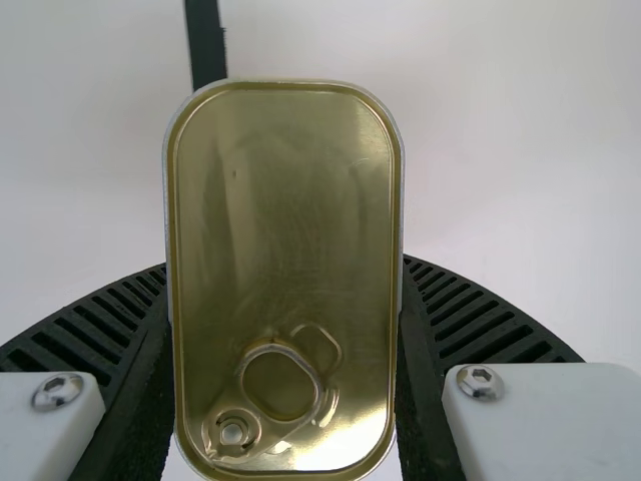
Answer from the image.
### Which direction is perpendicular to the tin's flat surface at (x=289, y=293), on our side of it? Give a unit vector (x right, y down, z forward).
[0.06, 0.05, -1.00]

